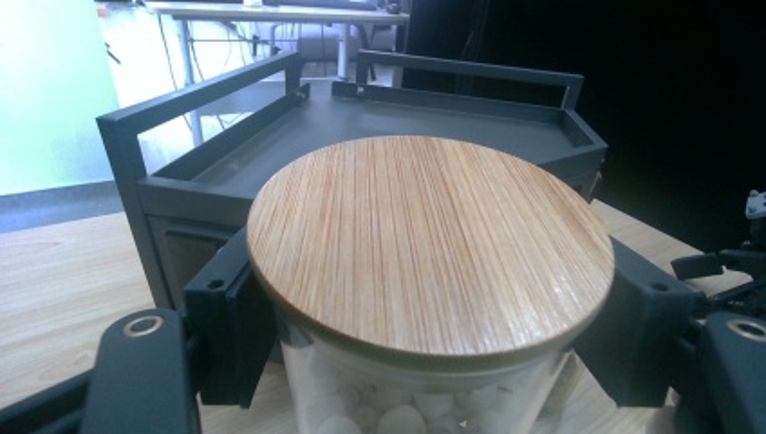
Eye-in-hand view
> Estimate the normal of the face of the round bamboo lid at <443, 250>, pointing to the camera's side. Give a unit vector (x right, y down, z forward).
[0.04, -0.80, -0.59]
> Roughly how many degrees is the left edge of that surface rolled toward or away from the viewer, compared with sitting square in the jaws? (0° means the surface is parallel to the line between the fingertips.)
Toward the viewer by 3°.
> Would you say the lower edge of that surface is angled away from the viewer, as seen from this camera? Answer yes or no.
No.
